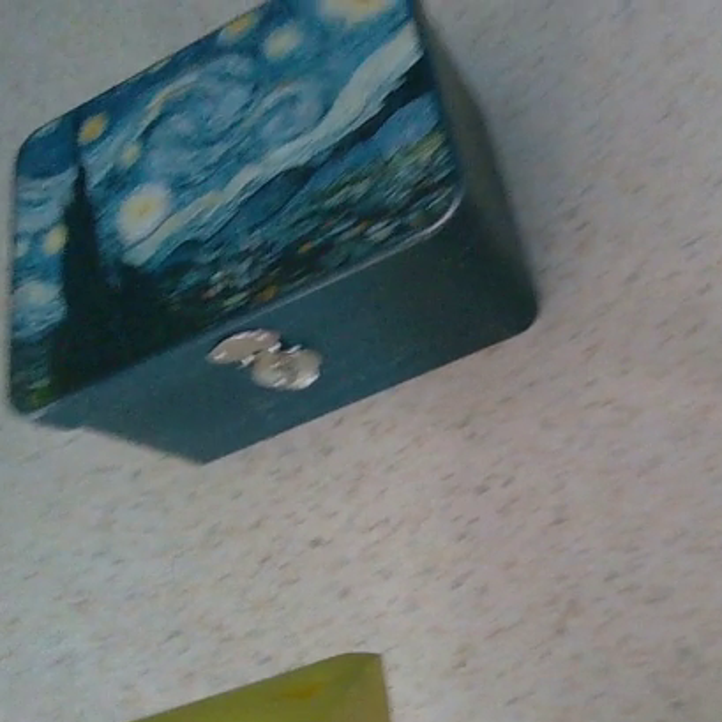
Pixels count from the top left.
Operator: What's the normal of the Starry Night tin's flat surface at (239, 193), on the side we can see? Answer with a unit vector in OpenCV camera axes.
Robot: (-0.54, -0.36, -0.76)
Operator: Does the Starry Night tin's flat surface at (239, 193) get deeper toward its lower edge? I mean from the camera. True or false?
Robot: False.
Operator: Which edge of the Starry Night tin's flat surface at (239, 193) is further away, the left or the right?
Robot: Left.
